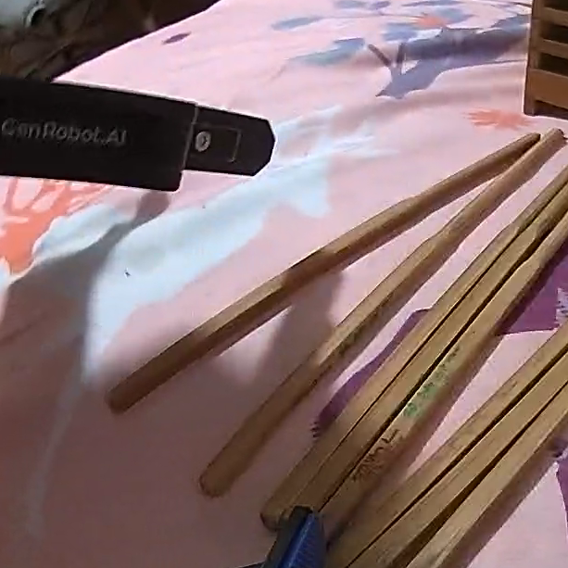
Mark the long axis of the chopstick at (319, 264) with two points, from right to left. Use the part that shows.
(541, 140) and (111, 407)
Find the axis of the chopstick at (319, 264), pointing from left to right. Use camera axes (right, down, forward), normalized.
[0.81, -0.50, 0.31]
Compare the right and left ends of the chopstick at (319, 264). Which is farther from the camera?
The right end
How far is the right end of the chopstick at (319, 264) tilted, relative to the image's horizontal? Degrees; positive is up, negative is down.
32
